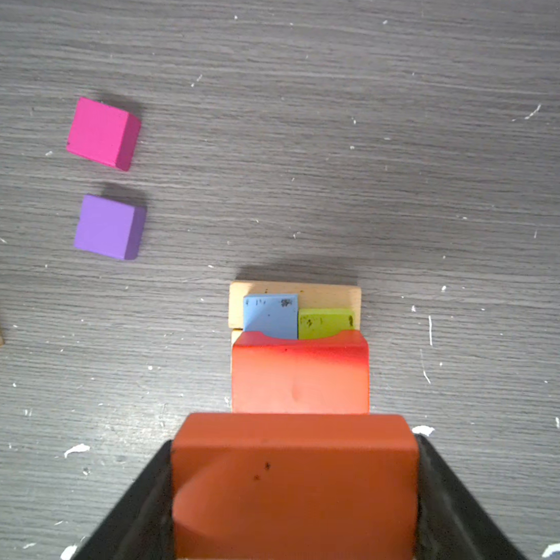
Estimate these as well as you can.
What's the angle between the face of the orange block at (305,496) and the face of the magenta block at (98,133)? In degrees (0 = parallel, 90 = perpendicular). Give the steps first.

Normal (right, down, forward): x=-0.05, y=0.10, z=-0.99
Other normal: x=-0.08, y=0.09, z=-0.99
Result: 2°

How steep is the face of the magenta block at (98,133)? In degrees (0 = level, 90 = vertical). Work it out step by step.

Normal (right, down, forward): x=-0.08, y=0.09, z=-0.99
Up: x=-0.07, y=0.08, z=-0.99
Result: 1°

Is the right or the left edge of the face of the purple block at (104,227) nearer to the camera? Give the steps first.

Normal (right, down, forward): x=-0.08, y=0.08, z=-0.99
Result: right

